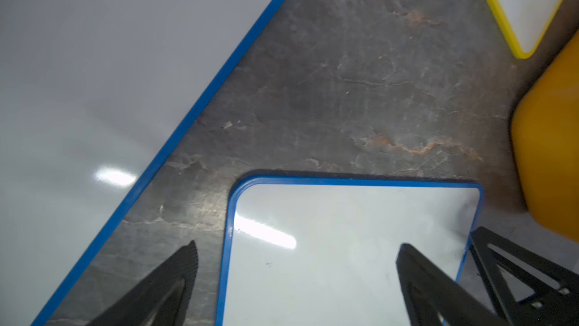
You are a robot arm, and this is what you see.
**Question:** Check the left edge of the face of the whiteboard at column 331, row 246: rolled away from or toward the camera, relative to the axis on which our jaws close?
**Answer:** toward the camera

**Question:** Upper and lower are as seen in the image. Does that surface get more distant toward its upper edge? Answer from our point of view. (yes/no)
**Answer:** no

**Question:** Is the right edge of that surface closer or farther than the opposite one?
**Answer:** farther

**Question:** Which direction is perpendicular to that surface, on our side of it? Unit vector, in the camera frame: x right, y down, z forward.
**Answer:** [0.34, 0.28, -0.89]

